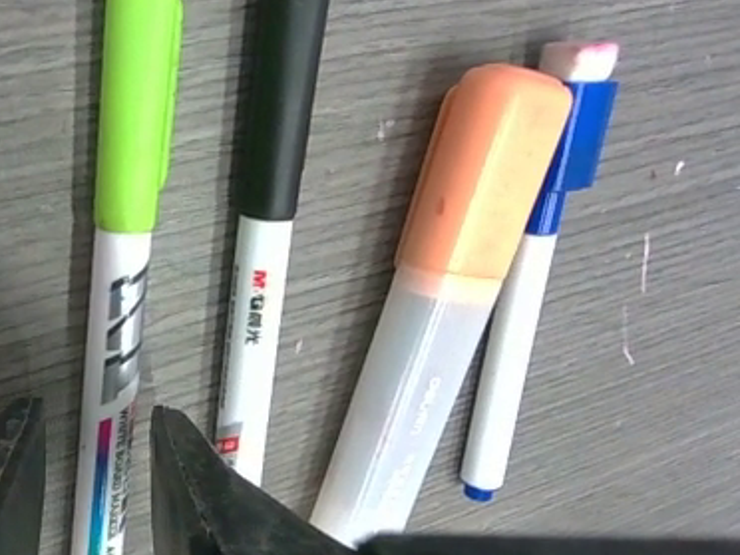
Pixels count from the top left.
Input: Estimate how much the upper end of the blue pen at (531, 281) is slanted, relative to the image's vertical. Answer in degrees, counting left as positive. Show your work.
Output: Ends: upper (606, 42); lower (463, 496)
Result: -17
